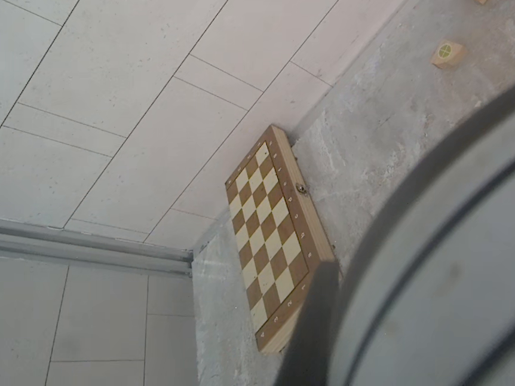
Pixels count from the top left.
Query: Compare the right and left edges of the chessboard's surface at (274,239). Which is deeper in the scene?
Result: Left.
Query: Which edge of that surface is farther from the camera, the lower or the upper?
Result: Upper.
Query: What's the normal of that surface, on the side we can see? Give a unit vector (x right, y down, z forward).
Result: (-0.79, -0.25, -0.56)
